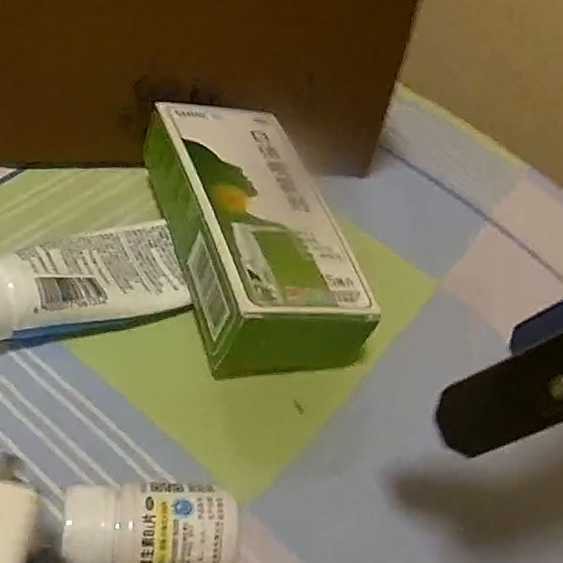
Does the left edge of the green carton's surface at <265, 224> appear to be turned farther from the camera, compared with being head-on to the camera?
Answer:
Nope
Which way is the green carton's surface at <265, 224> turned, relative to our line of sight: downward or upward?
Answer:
Upward
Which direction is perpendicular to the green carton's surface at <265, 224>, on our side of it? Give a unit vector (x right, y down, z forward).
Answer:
(0.37, -0.66, -0.65)
